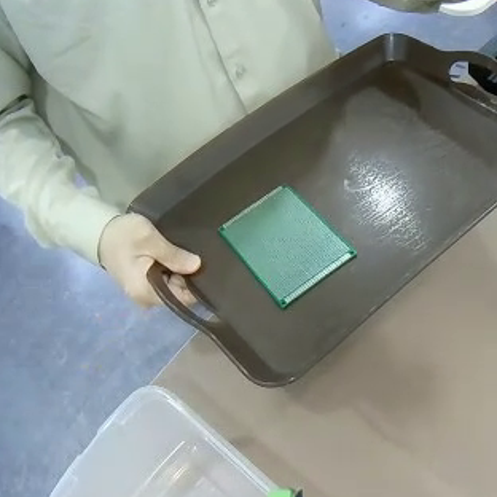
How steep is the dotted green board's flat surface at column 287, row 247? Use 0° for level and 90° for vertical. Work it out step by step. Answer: Normal (right, down, forward): [-0.31, -0.56, -0.77]
Up: [-0.31, -0.55, -0.78]
Result: 1°
